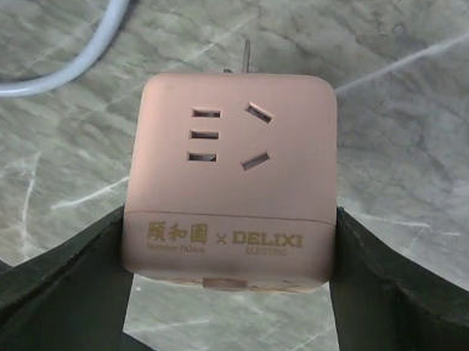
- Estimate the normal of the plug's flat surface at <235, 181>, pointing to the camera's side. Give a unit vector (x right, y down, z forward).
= [-0.07, -0.29, -0.96]
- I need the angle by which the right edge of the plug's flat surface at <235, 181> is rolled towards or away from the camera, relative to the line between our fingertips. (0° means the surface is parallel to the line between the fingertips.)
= 2° towards the camera
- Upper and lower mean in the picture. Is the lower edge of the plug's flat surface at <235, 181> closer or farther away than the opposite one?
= closer
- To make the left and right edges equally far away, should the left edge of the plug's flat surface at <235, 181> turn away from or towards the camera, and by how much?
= turn it 4° towards the camera
